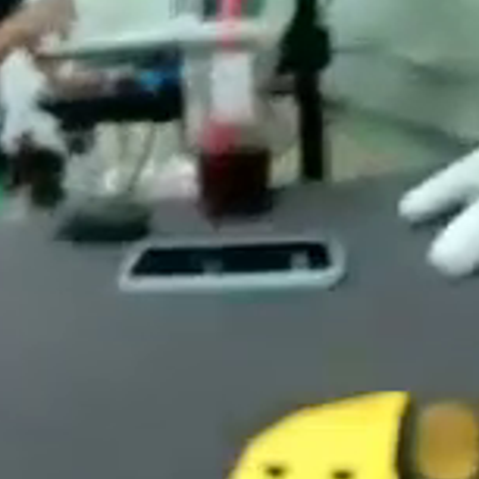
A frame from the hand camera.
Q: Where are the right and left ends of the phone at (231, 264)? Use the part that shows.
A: (343, 260) and (119, 264)
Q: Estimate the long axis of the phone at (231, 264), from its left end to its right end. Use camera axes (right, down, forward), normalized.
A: x=0.98, y=-0.04, z=-0.19
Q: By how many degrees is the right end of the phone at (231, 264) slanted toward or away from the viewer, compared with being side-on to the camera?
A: Toward the viewer by 12°.
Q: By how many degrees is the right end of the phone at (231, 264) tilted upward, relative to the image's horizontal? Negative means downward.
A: 1
